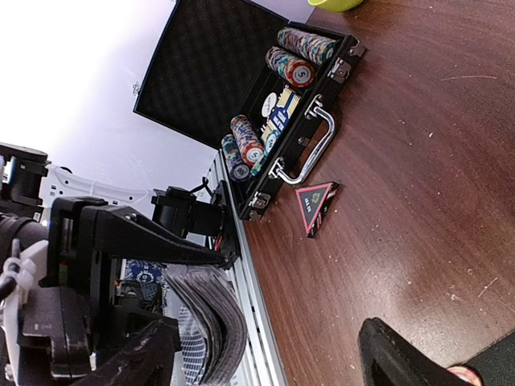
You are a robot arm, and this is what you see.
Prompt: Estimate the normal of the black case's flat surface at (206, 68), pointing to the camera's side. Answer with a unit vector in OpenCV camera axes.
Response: (0.01, 0.52, -0.86)

